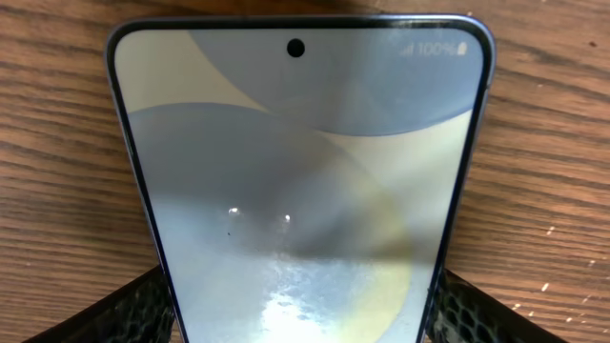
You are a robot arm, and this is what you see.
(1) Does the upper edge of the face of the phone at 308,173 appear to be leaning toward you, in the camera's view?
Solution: yes
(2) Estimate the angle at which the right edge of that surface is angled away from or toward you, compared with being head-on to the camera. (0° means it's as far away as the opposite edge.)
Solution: toward by 1°
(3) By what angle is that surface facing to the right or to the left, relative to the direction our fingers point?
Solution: left by 1°
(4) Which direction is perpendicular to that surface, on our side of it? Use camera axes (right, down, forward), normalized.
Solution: [-0.03, 0.43, -0.90]
